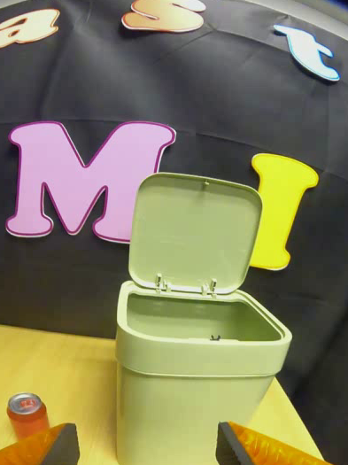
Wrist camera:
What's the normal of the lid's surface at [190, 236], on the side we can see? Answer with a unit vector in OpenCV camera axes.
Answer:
x=0.12, y=0.21, z=-0.97
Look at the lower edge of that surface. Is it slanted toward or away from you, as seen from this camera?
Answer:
Away
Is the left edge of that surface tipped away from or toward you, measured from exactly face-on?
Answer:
Toward
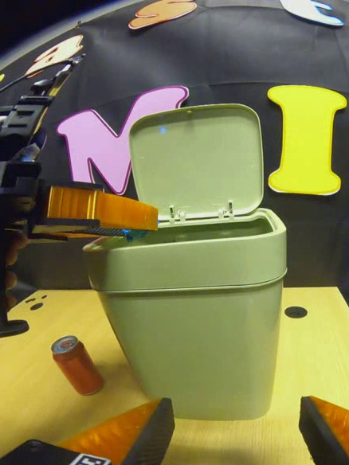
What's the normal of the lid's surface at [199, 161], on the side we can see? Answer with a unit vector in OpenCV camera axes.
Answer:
x=-0.24, y=0.32, z=-0.92
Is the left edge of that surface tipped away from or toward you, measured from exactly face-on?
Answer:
Away
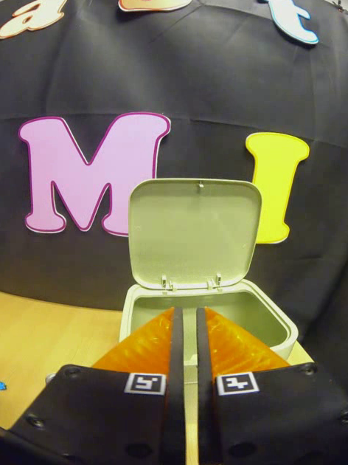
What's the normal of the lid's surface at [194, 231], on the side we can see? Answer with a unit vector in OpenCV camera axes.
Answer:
x=0.09, y=0.37, z=-0.92
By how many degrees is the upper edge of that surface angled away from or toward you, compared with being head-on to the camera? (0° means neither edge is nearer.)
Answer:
Toward by 22°
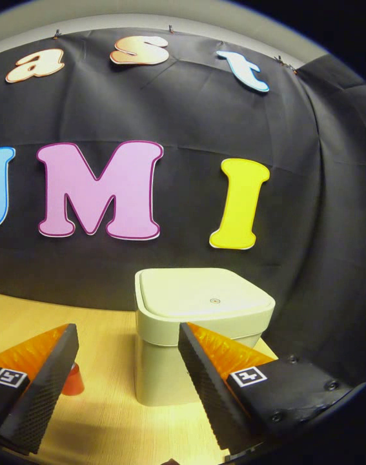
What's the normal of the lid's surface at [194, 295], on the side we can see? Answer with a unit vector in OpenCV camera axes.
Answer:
x=0.05, y=-0.99, z=-0.12
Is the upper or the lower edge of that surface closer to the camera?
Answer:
Lower
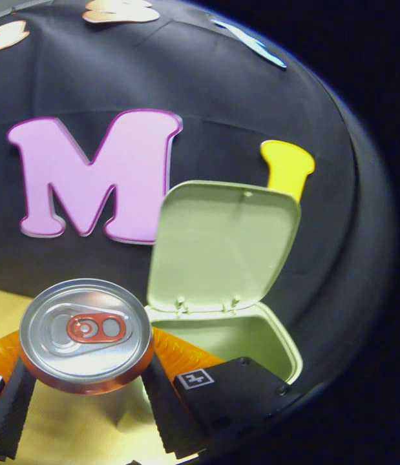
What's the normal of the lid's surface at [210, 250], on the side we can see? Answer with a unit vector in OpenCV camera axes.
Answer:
x=0.27, y=0.40, z=-0.88
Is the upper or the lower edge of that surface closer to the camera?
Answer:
Upper
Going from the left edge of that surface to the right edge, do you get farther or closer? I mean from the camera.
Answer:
Farther
